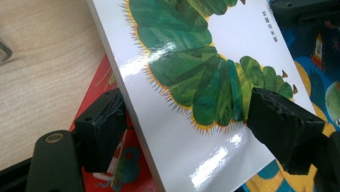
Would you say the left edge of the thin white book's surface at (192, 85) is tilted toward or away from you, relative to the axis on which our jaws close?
Toward.
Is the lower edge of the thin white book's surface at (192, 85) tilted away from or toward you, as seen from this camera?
Toward.
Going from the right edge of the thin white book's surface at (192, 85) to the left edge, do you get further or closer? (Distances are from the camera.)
Closer.
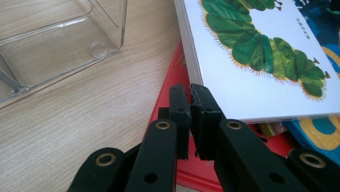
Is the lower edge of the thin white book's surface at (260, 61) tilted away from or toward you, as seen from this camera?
Toward.
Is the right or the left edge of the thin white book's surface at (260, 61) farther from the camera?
Right.
